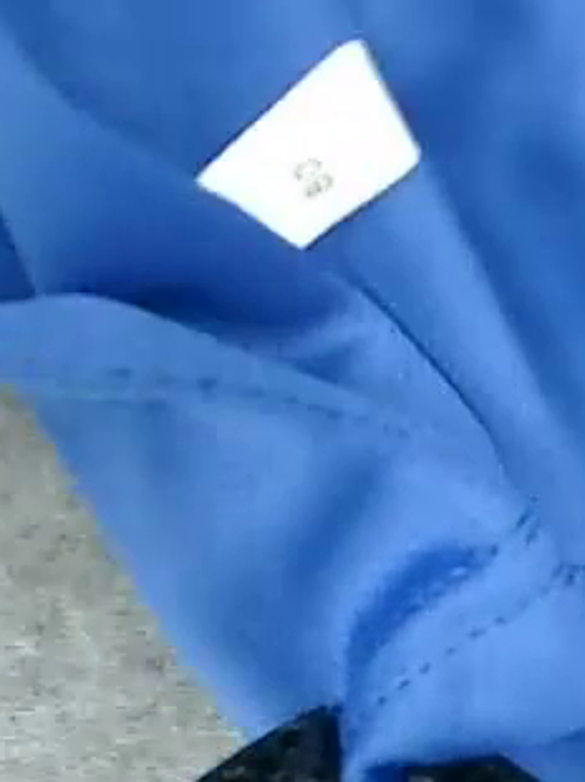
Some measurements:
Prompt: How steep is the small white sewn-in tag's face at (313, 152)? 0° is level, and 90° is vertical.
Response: 7 deg

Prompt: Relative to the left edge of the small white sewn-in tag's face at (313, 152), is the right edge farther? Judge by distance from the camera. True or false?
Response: False

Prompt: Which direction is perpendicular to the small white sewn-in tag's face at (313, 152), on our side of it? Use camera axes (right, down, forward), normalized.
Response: [-0.20, 0.28, -0.94]

